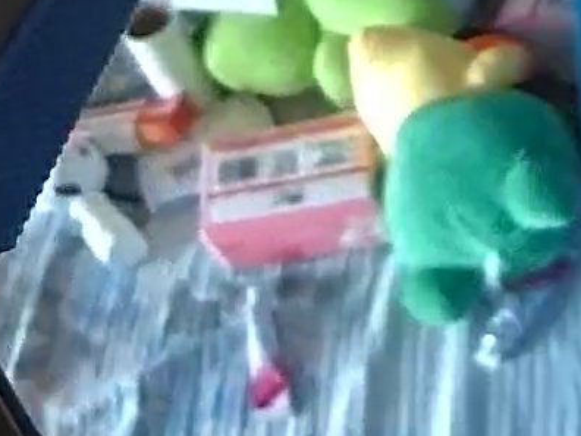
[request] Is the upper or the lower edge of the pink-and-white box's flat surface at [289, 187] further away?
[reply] Upper.
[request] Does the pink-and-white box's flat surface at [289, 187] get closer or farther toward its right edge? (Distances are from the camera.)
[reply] Closer.
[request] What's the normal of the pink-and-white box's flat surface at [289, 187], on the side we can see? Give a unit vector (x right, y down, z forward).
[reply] x=-0.35, y=-0.55, z=-0.76
